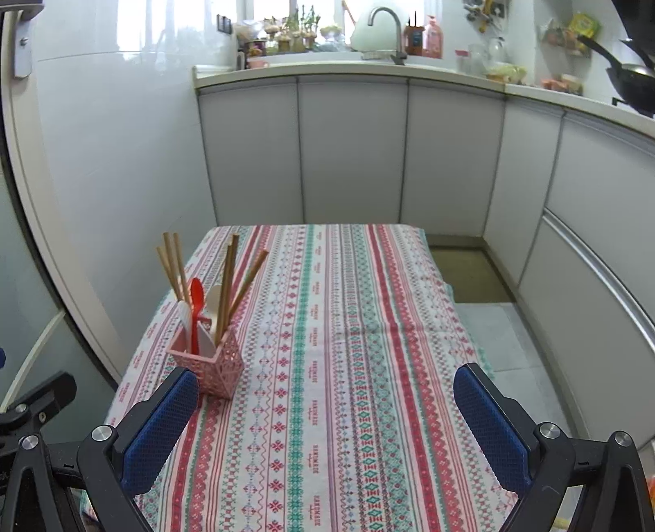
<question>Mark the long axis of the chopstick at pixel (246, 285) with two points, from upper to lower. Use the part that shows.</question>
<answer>(266, 250) and (227, 321)</answer>
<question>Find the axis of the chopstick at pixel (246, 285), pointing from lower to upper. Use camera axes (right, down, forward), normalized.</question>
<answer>[0.53, -0.82, -0.20]</answer>
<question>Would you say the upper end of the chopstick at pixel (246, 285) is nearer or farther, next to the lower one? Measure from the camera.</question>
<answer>Nearer</answer>
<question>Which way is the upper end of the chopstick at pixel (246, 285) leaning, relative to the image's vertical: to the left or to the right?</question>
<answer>To the right</answer>
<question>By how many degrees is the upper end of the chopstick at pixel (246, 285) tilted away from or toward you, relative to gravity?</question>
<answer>7 deg away from me</answer>
